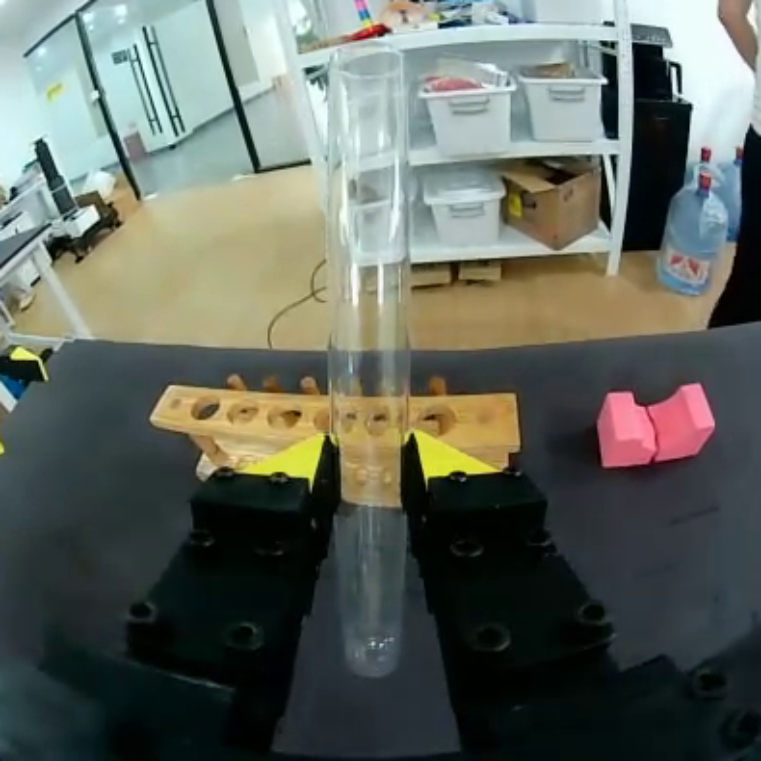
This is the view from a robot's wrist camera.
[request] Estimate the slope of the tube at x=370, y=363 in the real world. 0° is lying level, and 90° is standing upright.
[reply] 50 deg
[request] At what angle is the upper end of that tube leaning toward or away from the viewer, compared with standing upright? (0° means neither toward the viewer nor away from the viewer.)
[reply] away by 36 deg
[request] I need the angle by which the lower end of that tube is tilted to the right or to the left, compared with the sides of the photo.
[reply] 0 deg
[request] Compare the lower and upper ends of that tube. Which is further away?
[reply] lower
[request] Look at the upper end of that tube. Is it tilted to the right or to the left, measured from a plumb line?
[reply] right
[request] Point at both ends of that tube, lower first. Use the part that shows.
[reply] x=375, y=677 and x=370, y=43
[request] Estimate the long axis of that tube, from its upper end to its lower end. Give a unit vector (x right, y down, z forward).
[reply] (0.00, 0.98, 0.19)
